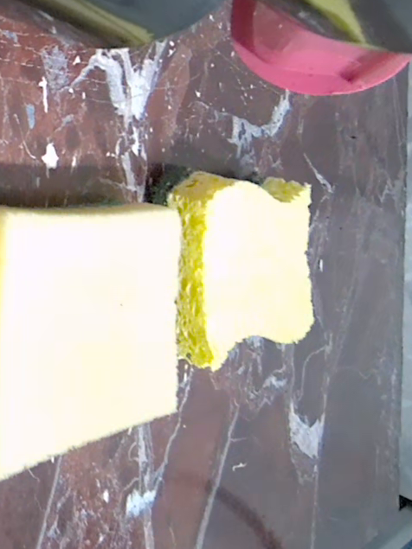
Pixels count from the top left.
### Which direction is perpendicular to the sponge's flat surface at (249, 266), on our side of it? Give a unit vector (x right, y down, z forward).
(0.92, 0.18, -0.34)

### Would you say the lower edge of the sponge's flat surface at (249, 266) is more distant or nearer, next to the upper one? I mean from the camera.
More distant.

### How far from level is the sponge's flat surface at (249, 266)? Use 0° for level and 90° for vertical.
3 degrees.

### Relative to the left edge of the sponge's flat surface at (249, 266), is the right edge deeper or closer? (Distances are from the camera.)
Deeper.

